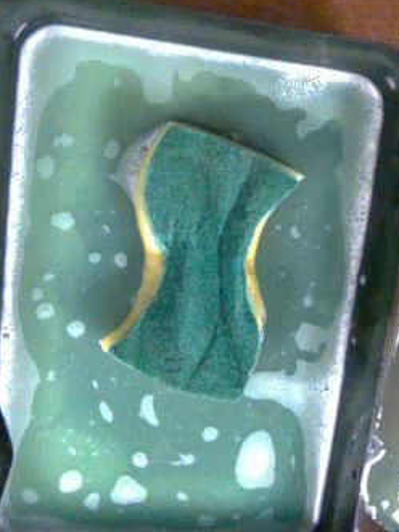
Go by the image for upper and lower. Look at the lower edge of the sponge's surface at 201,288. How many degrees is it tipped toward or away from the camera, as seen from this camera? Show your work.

Normal (right, down, forward): (0.07, 0.07, -0.99)
Result: 6° away

